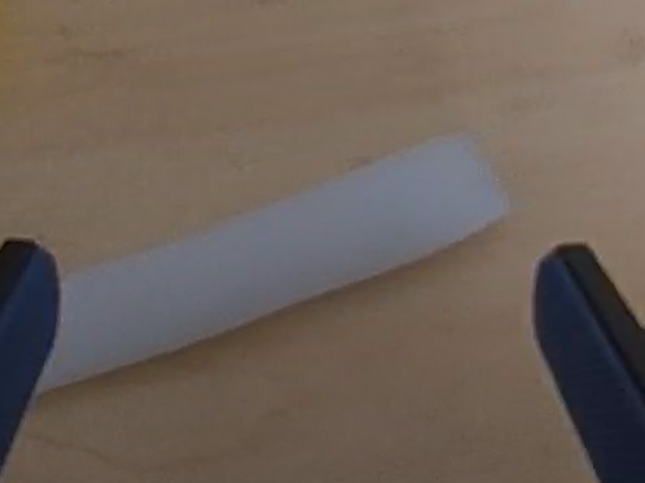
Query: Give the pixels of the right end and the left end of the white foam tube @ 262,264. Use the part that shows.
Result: 495,171 and 25,345
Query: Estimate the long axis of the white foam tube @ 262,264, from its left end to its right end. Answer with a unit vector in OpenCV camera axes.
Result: (0.93, -0.36, -0.01)
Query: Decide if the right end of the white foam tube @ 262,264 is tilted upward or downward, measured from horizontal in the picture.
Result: up
